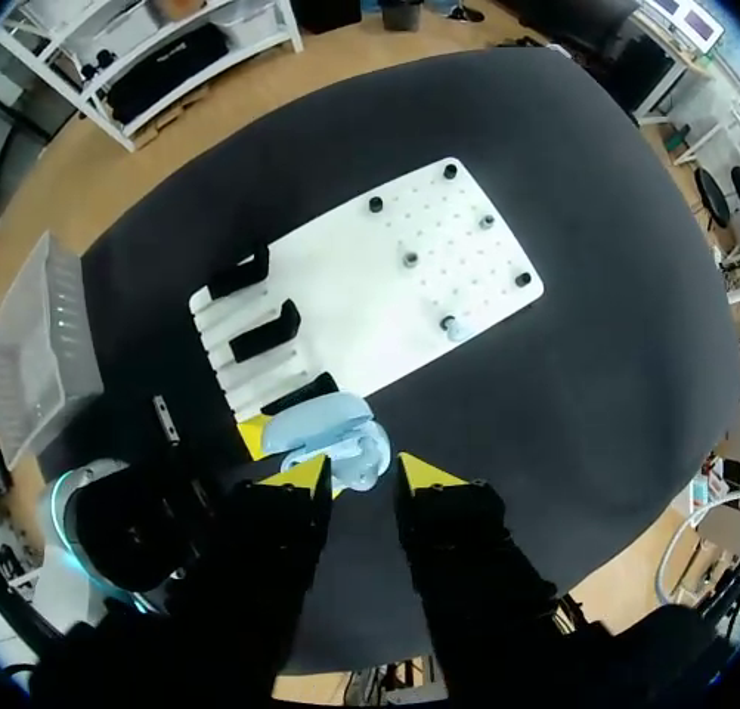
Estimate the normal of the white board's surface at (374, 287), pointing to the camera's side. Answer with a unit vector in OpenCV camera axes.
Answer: (-0.06, -0.04, -1.00)
